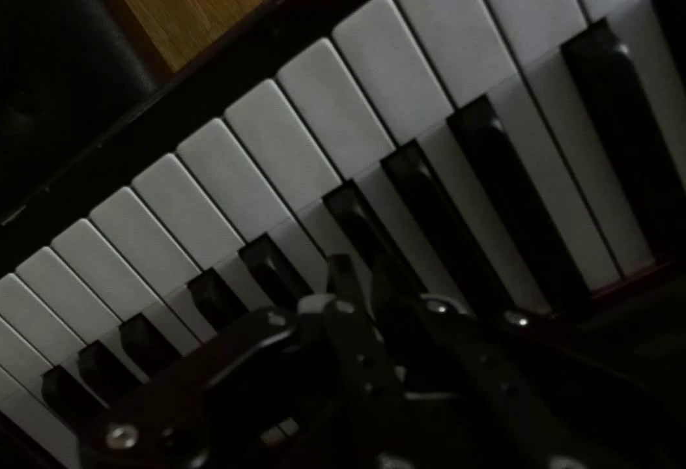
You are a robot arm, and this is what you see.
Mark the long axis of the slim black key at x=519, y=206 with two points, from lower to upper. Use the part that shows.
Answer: x=576, y=315 and x=466, y=105
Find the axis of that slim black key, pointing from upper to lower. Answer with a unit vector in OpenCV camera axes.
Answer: x=0.52, y=0.73, z=0.44
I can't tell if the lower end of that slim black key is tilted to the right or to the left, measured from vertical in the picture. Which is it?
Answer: right
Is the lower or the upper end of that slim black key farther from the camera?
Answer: lower
